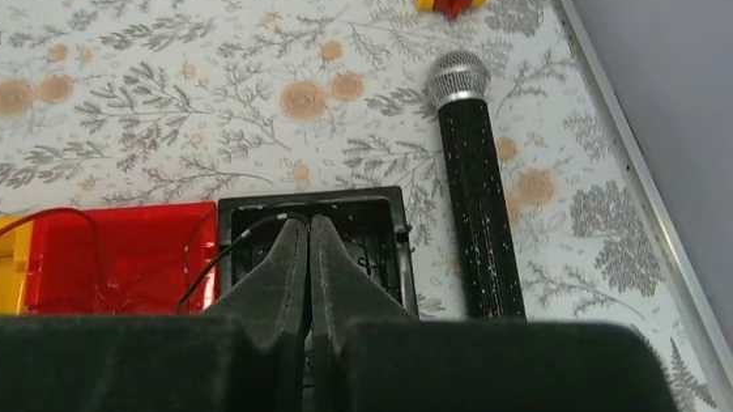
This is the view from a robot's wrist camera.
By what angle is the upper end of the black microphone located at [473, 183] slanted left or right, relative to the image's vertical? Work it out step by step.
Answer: Ends: upper [450, 52]; lower [495, 319]
Result: 10° left
